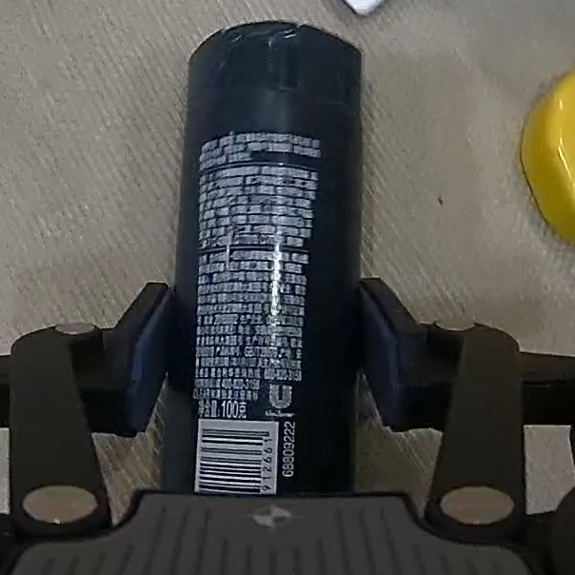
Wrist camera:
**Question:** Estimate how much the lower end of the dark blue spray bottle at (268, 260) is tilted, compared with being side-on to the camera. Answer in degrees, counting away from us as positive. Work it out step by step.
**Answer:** Ends: lower (262, 498); upper (274, 21)
Axis, upper to lower (right, down, forward): (-0.01, 0.98, -0.20)
Result: -15

